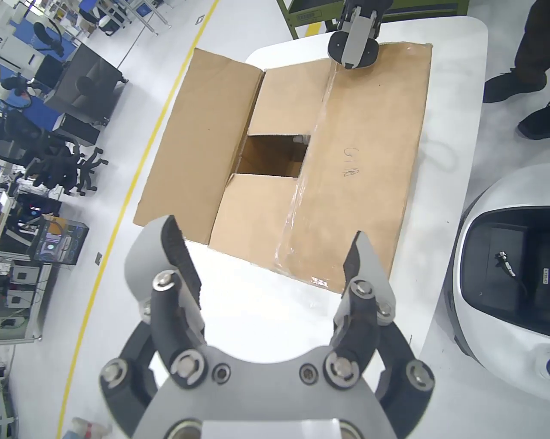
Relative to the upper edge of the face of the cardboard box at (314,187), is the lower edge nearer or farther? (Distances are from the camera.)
Nearer
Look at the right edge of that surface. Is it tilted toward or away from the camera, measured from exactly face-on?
Toward
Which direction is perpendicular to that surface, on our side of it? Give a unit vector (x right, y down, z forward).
[-0.46, -0.26, -0.85]
